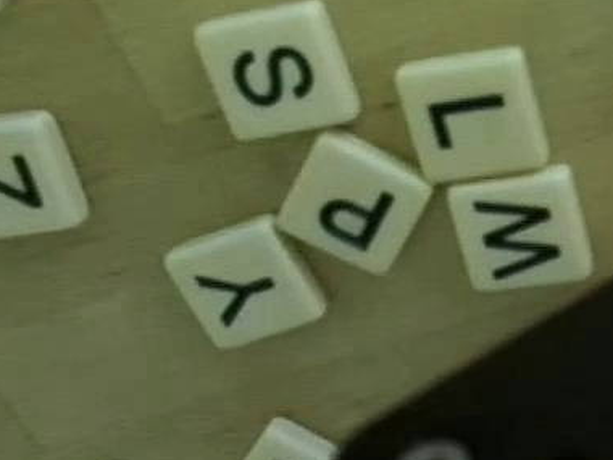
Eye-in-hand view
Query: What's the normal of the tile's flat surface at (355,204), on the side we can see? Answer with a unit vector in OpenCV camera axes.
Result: [-0.35, 0.49, -0.80]
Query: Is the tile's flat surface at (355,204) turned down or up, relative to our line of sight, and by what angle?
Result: Down by 30 deg
